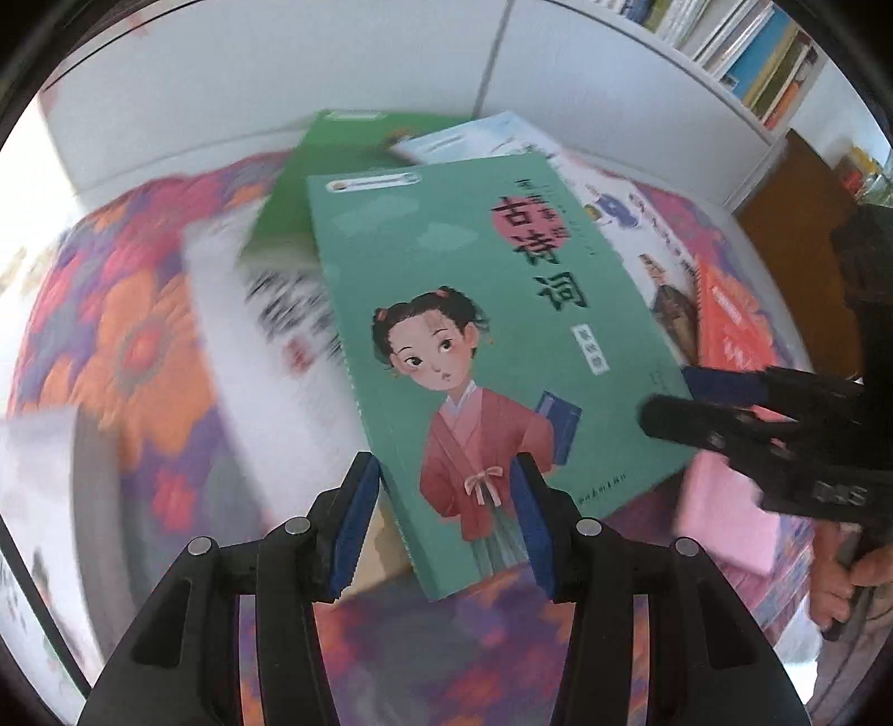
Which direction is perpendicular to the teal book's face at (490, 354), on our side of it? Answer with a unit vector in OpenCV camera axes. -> (0.14, -0.35, -0.93)
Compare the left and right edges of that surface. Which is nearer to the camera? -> left
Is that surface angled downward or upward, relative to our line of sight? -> up
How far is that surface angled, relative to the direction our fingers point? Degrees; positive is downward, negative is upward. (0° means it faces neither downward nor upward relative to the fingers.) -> -35
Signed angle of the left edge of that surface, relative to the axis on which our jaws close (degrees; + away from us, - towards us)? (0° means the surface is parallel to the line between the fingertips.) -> -6
